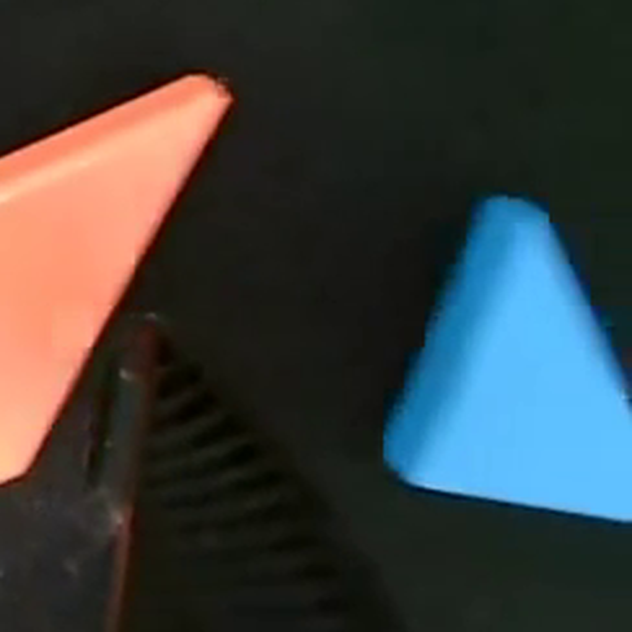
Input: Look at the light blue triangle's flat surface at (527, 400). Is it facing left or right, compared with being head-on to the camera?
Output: right
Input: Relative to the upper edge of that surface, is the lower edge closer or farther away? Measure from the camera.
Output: farther away
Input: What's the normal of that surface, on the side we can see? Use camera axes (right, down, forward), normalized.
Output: [0.36, 0.42, -0.83]
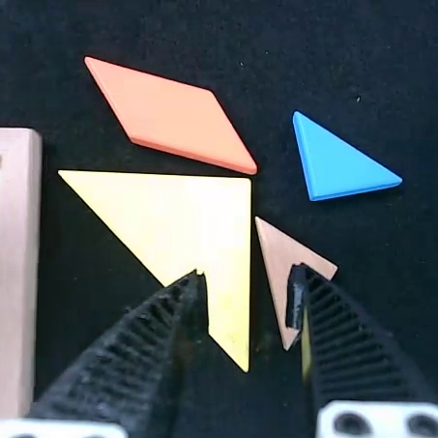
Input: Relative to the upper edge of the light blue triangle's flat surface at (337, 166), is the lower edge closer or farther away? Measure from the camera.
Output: closer
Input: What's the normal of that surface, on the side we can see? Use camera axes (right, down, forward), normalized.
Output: [-0.01, -0.19, -0.98]
